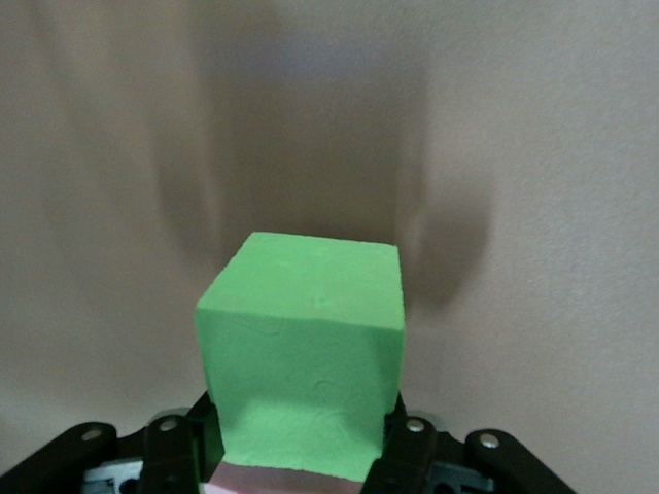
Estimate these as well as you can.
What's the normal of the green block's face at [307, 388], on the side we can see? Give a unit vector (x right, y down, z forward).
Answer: [-0.11, 0.39, -0.91]
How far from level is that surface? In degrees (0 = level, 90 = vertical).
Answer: 13 deg
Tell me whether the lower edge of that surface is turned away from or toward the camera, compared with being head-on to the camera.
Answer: away from the camera
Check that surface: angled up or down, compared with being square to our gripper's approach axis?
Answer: down
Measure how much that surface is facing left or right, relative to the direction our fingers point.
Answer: left by 6 deg
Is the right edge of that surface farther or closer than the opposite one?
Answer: closer
